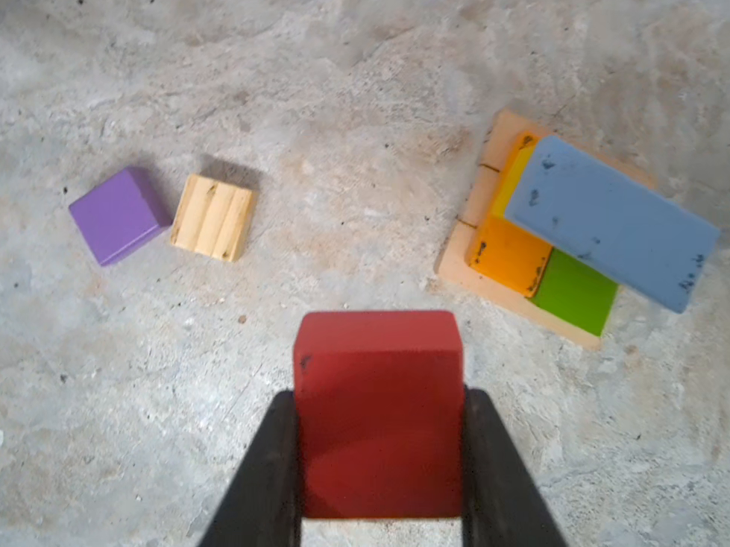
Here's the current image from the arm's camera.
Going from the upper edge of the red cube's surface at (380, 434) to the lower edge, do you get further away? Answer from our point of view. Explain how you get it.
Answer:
Normal (right, down, forward): [-0.06, 0.31, -0.95]
Result: yes
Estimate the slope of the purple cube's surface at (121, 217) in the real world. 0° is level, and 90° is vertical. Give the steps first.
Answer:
Normal (right, down, forward): [-0.01, 0.17, -0.99]
Up: [-0.02, 0.16, -0.99]
Result: 1 degree
